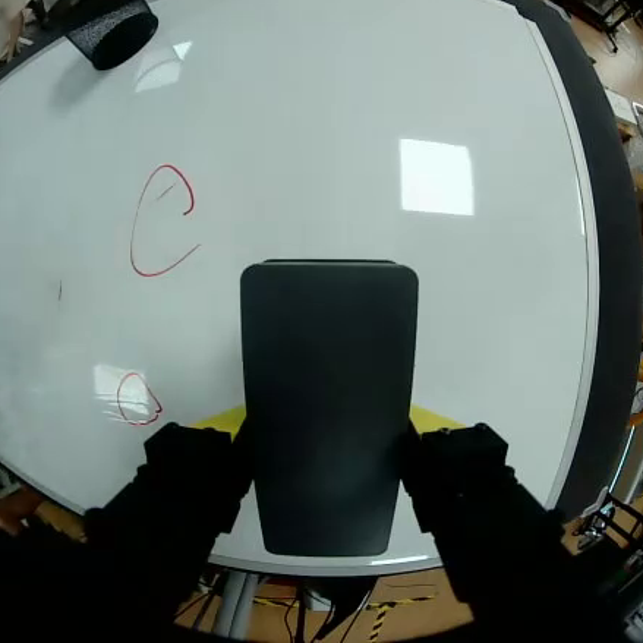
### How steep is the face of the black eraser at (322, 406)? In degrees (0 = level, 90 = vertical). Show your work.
Normal (right, down, forward): (-0.02, 0.12, -0.99)
Up: (-0.01, 0.10, -1.00)
Result: 2 degrees.

